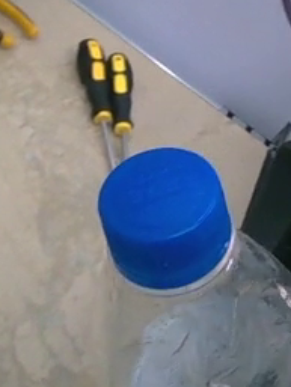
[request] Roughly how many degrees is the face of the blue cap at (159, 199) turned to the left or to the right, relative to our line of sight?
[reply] to the left by 6°
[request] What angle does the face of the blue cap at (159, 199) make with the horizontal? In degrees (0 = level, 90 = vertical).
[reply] 35°
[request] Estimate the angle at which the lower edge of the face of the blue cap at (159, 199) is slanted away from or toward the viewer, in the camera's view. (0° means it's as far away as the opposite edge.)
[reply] toward the viewer by 33°
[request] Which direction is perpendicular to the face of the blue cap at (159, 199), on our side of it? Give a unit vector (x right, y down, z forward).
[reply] (-0.11, -0.55, -0.83)
